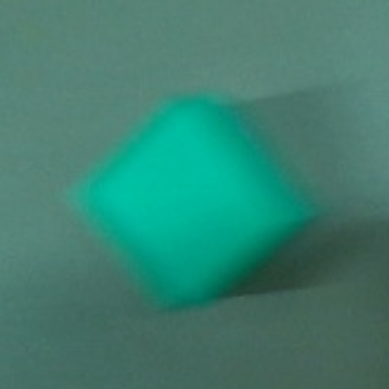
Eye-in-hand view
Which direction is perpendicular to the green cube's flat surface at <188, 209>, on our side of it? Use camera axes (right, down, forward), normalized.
(-0.24, 0.02, -0.97)
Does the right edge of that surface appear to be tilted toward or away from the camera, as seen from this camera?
Toward the camera
